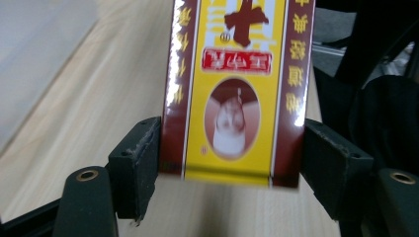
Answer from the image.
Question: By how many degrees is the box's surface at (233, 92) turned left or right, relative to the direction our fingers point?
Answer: 5° left

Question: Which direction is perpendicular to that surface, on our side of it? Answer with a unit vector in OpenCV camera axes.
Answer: x=-0.09, y=-0.02, z=-1.00

